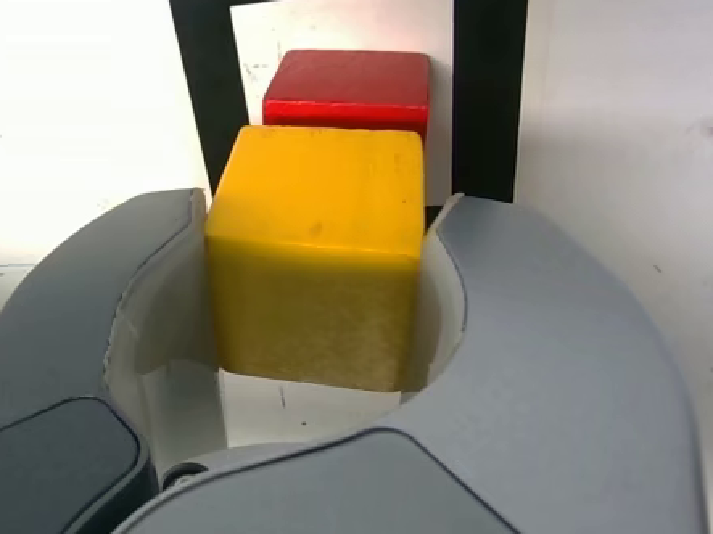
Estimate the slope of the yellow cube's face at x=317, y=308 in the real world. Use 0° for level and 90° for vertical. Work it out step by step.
Normal (right, down, forward): x=-0.06, y=0.60, z=-0.80
Up: x=-0.07, y=0.58, z=-0.81
Result: 1°
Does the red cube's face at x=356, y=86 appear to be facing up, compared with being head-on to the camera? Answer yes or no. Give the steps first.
Normal (right, down, forward): x=0.07, y=-0.81, z=-0.59
Result: yes
